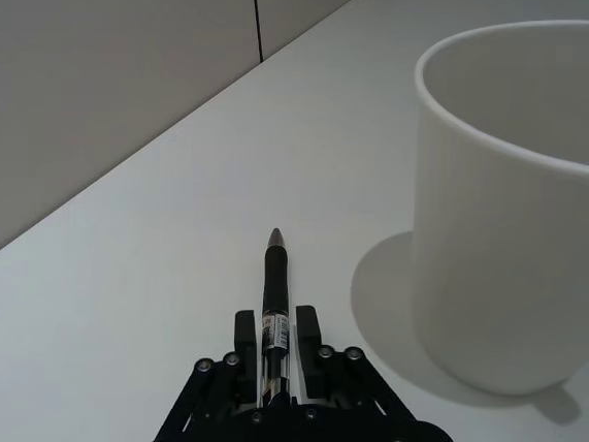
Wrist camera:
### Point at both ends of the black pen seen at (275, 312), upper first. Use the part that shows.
(276, 228) and (275, 406)

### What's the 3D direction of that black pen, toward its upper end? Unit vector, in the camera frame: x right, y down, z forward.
(-0.03, -0.60, 0.80)

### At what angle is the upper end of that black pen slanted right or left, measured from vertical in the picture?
0°.

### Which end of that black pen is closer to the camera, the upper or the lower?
The lower end.

